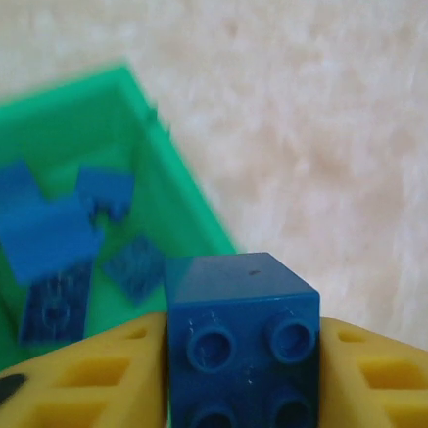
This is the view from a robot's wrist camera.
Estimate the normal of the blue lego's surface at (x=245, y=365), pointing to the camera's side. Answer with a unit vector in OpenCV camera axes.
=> (0.10, 0.10, -0.99)
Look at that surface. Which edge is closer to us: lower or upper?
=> The upper edge
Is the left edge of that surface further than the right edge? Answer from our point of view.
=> No
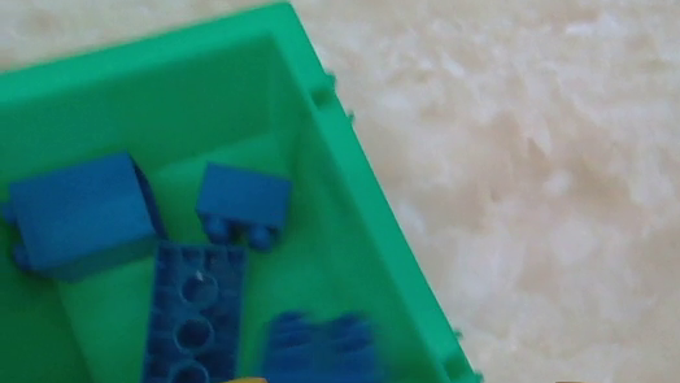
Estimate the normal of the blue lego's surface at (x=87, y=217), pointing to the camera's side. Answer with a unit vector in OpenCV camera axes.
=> (0.17, -0.25, -0.95)
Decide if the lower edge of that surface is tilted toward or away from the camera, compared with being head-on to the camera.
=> Toward the camera
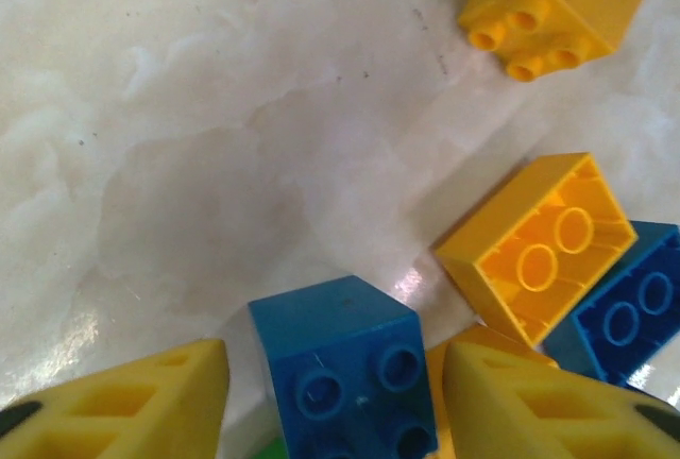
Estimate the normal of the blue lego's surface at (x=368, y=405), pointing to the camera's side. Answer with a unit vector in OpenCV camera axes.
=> (0.28, 0.06, -0.96)
